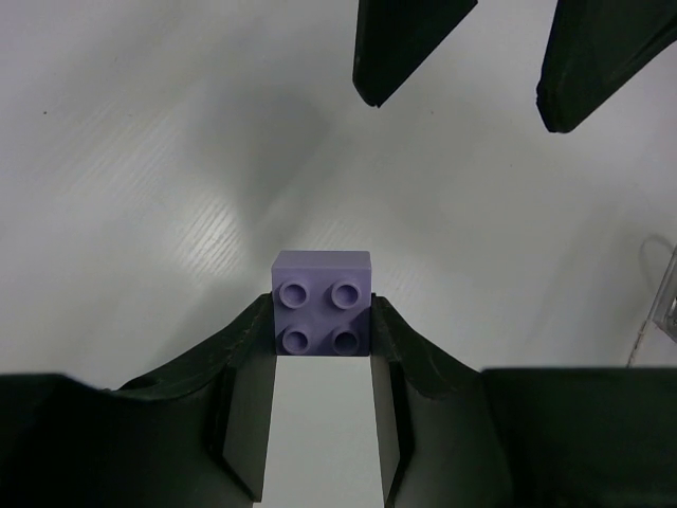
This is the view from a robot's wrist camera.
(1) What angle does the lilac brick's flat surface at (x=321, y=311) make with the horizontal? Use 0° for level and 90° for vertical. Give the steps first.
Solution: Normal (right, down, forward): (-0.02, 0.23, -0.97)
Up: (0.36, -0.07, -0.93)
Result: 28 deg
